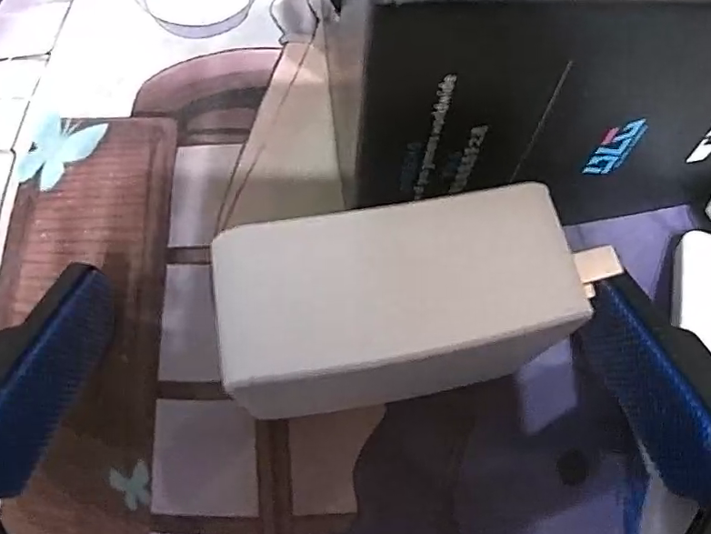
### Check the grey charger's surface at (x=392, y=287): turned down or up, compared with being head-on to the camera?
up

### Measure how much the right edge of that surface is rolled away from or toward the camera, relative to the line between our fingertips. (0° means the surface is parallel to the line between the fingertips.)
away from the camera by 3 degrees

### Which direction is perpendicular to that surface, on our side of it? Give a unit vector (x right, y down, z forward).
x=0.07, y=-0.31, z=-0.95

